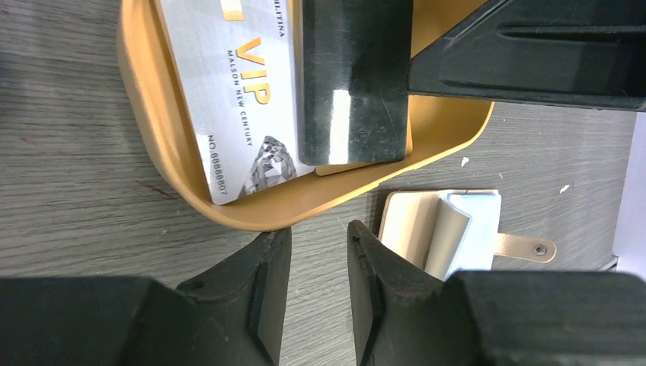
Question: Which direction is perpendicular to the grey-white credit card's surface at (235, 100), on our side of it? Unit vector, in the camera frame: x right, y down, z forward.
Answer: x=0.53, y=0.16, z=-0.83

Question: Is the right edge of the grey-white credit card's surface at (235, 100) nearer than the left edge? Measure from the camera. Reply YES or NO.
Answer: NO

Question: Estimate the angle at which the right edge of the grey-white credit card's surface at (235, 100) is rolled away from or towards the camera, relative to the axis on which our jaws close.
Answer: 32° away

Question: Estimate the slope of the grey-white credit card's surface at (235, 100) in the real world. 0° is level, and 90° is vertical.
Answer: 4°

